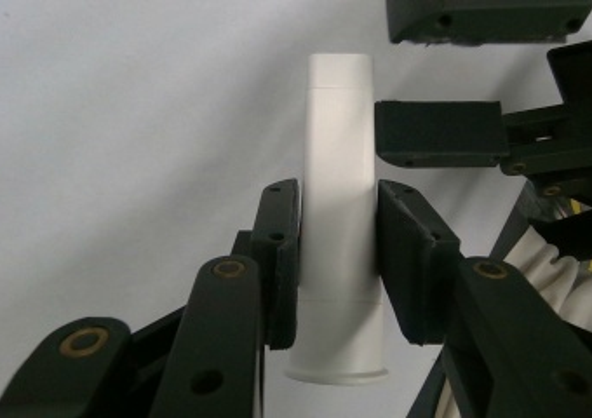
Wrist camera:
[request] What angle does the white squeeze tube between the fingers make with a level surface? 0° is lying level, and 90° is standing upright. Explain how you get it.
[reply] Ends: lower 340,383; upper 339,54
Axis, upper to lower (right, down, forward): [-0.01, 0.99, -0.15]
Up: [0.43, -0.13, -0.89]
Result: 0 degrees
